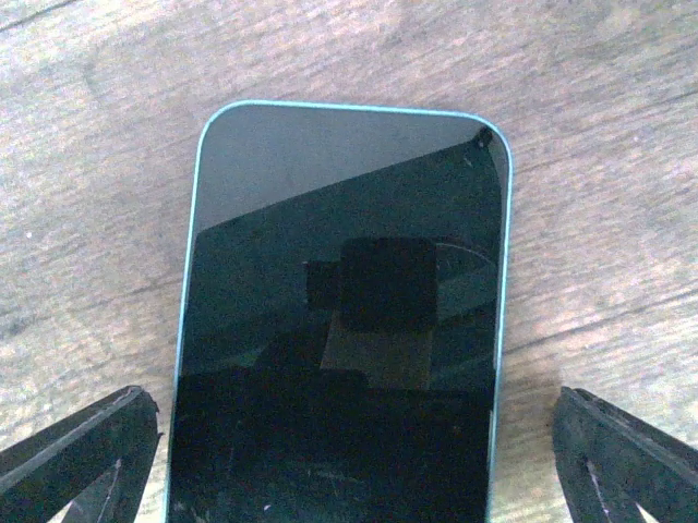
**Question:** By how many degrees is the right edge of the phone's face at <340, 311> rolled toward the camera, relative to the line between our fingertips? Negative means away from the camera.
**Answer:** 2

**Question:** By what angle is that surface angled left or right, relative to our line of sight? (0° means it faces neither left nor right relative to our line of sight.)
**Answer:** left by 4°

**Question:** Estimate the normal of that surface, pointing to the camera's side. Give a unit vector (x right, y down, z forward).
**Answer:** (-0.04, -0.04, -1.00)

